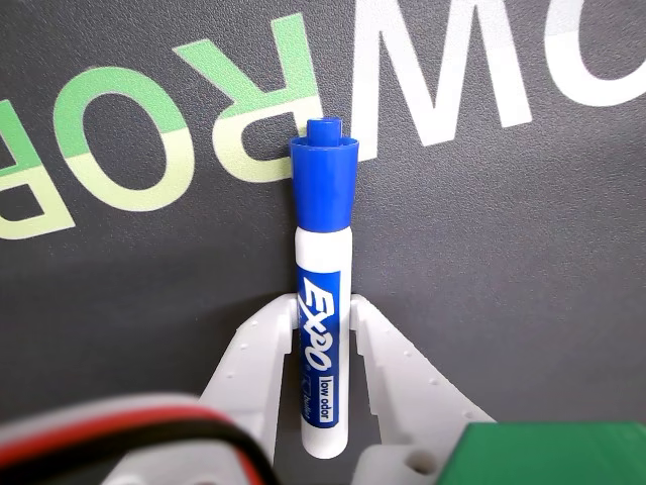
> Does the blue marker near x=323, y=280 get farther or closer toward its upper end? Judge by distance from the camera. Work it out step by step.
Ends: upper x=323, y=118; lower x=324, y=458
Axis, lower to upper (right, down, forward): (0.00, -0.90, -0.43)
Result: closer
